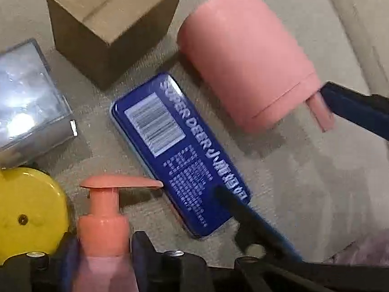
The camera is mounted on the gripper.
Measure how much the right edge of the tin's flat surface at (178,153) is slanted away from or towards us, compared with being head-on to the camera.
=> Away from us by 13 degrees
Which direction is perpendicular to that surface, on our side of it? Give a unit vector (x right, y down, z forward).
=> x=0.27, y=-0.17, z=-0.95
